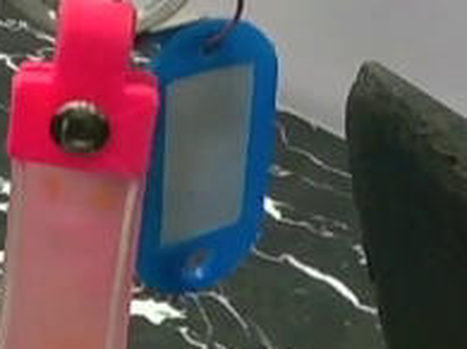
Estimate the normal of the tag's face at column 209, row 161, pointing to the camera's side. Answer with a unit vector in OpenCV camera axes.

x=0.59, y=0.35, z=-0.73

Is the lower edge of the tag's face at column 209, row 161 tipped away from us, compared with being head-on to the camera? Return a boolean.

True

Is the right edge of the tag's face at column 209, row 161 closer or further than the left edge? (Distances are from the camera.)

Further

